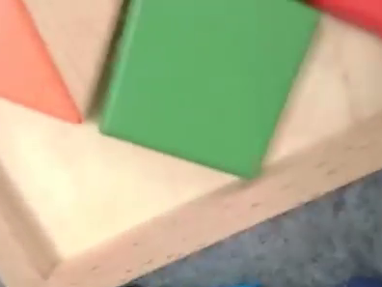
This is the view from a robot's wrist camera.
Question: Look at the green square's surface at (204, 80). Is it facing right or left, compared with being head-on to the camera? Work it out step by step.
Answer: Normal (right, down, forward): (0.15, 0.16, -0.98)
Result: Right.

